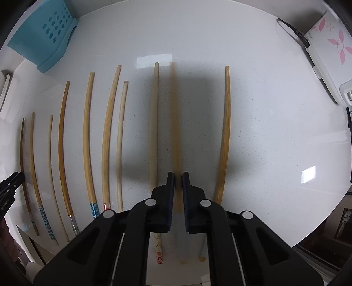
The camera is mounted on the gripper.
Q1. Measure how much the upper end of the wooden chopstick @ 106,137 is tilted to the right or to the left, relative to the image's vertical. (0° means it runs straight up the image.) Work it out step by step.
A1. Ends: upper 120,65; lower 107,210
Result: to the right by 5°

